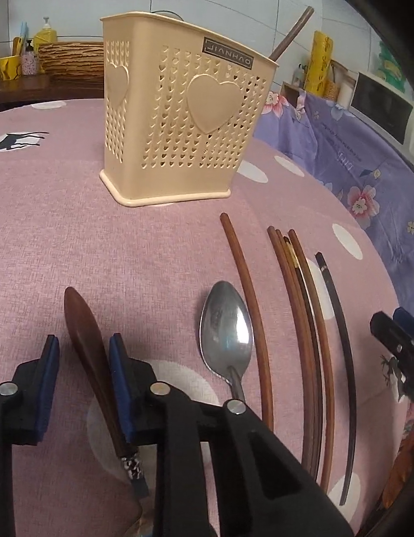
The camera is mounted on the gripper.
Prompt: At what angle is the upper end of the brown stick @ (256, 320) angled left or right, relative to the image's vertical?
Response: Left by 12 deg.

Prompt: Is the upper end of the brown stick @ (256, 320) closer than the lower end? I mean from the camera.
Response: No.

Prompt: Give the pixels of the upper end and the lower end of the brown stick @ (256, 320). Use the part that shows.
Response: (222, 213) and (268, 432)

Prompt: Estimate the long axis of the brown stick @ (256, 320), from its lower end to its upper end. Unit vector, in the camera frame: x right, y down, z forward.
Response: x=-0.17, y=-0.77, z=0.61

